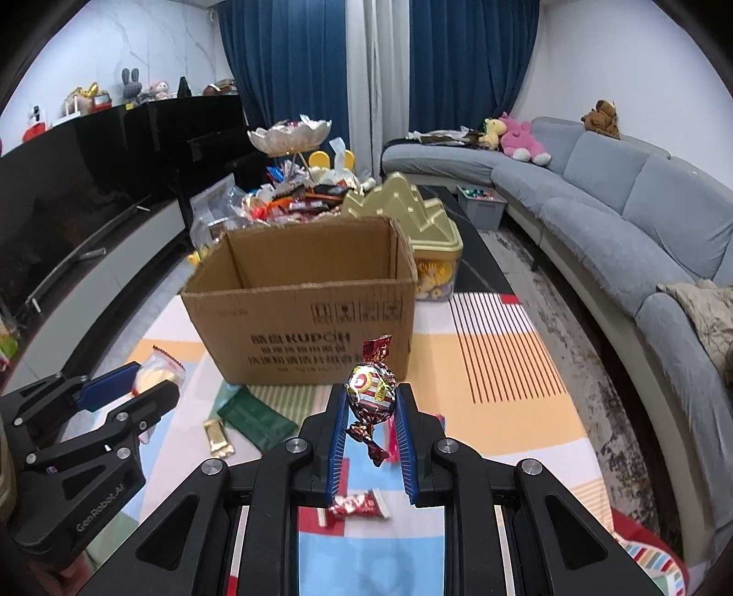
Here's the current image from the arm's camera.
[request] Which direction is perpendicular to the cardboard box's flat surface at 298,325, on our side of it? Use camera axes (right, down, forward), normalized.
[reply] (0.04, 0.61, -0.79)
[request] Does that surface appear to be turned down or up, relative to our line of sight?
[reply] Down
